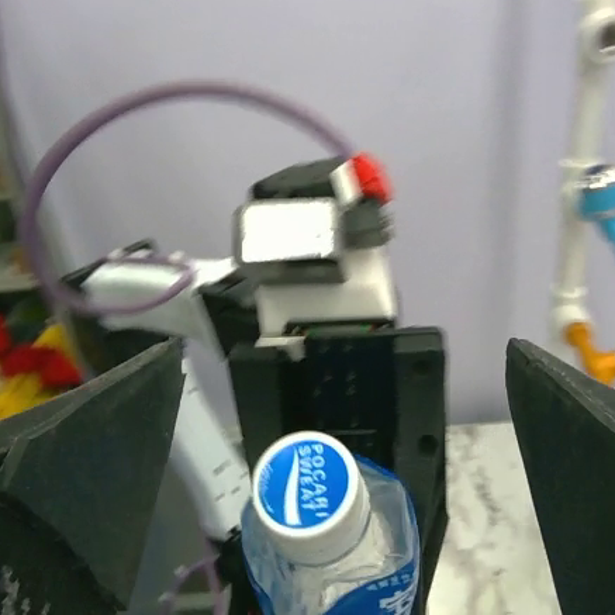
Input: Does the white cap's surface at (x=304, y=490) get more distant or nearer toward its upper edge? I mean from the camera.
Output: More distant.
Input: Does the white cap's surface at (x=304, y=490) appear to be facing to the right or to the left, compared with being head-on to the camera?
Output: To the left.
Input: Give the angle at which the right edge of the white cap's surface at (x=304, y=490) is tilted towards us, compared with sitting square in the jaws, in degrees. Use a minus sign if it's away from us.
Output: 4
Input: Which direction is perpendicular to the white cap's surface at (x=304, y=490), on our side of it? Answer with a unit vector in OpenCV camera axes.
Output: (-0.17, -0.54, -0.82)
